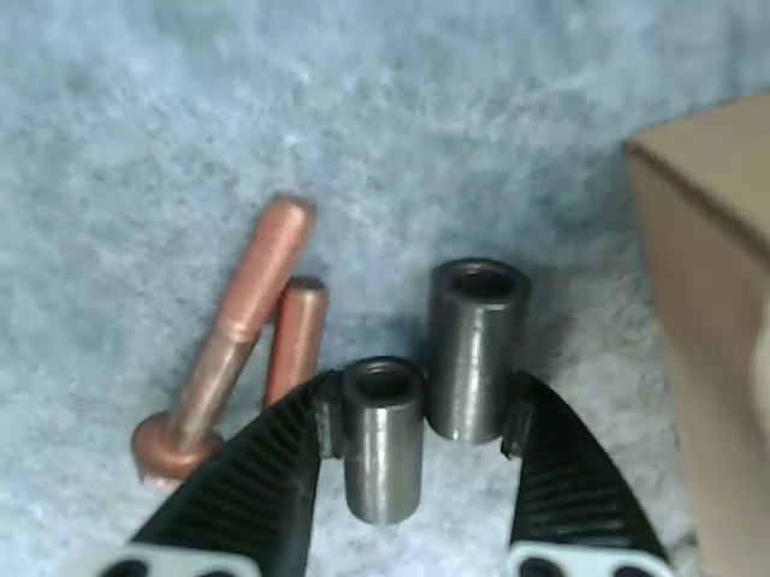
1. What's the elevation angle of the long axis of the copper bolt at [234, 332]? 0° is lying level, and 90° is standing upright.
4°
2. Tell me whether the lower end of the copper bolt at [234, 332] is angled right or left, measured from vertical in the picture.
left
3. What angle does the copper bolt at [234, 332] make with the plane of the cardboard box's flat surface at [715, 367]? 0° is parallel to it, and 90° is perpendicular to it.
50°
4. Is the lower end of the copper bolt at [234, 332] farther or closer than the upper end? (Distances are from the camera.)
farther
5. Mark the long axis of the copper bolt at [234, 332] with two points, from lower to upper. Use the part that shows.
[158, 485] and [301, 197]
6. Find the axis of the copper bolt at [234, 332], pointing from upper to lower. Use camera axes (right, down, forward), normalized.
(-0.48, 0.78, 0.41)
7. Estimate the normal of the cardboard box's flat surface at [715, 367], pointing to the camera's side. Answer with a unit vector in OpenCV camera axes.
(-0.93, 0.27, 0.26)
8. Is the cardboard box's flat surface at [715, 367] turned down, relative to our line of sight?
yes
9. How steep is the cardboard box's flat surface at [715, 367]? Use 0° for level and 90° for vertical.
89°
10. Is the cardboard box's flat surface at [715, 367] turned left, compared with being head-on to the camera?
yes
